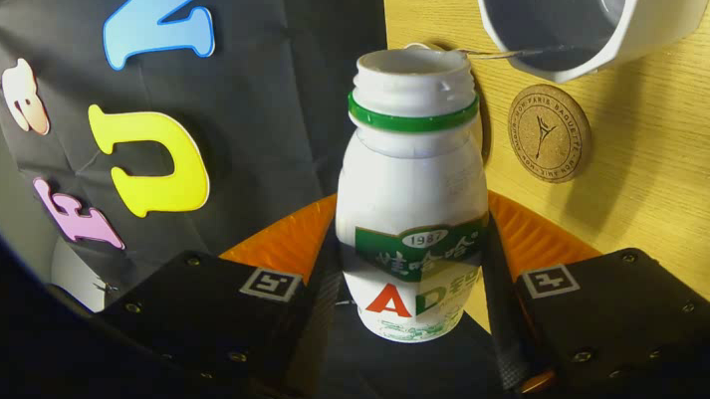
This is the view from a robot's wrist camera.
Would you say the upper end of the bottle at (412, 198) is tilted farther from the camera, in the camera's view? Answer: no
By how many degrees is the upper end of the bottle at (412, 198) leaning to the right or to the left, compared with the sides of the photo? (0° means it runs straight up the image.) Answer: to the right by 1 deg
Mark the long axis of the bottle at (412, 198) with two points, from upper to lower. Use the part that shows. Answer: (415, 48) and (410, 342)
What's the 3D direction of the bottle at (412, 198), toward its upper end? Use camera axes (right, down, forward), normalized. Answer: x=-0.03, y=-0.87, z=-0.49
